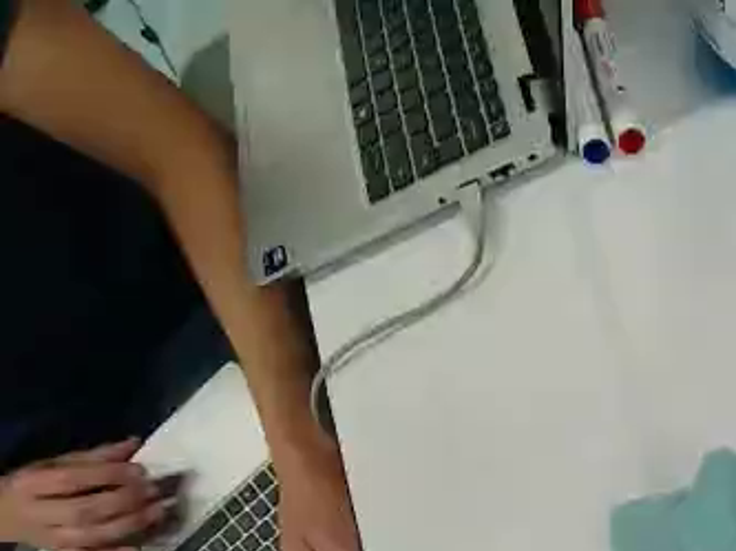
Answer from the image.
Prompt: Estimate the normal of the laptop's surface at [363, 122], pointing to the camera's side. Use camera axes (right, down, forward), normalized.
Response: x=-0.64, y=-0.48, z=-0.60

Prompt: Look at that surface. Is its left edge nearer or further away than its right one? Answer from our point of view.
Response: further away

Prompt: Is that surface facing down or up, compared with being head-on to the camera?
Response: up

